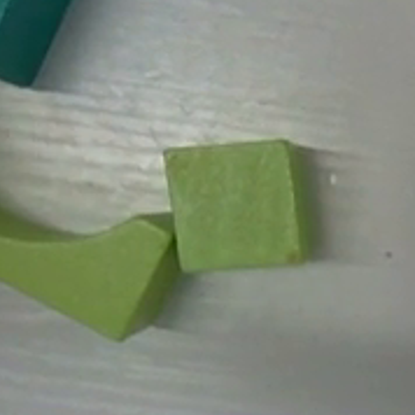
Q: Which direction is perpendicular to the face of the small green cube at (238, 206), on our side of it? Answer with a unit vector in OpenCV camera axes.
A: [-0.20, 0.02, -0.98]
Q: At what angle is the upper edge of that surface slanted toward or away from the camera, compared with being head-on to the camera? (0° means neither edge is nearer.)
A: 1 degree toward the camera
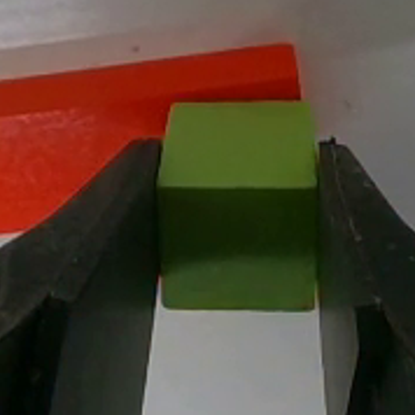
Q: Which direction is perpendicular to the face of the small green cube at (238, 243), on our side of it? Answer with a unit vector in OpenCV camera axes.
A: [-0.08, 0.52, -0.85]
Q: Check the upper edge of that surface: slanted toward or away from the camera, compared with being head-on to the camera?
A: Toward the camera
